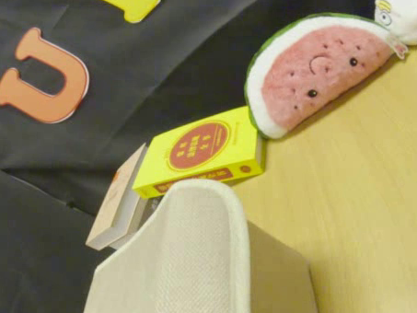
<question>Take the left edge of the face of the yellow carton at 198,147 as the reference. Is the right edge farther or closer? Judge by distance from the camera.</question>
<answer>closer</answer>
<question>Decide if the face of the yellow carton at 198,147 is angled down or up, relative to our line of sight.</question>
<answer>up</answer>
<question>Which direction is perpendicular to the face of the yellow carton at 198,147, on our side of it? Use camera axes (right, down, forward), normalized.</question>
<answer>(-0.50, -0.64, -0.59)</answer>
